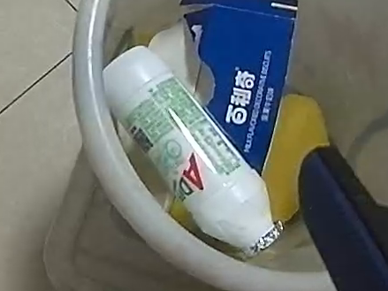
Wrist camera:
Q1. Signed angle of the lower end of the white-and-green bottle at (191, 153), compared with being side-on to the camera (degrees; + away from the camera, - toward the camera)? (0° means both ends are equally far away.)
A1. -6

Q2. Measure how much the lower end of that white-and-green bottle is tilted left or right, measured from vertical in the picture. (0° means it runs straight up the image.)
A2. 37° right

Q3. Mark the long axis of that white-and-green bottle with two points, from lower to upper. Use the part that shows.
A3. (265, 248) and (118, 56)

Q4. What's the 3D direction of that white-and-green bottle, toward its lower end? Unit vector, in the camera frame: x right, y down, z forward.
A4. (0.60, 0.79, -0.11)

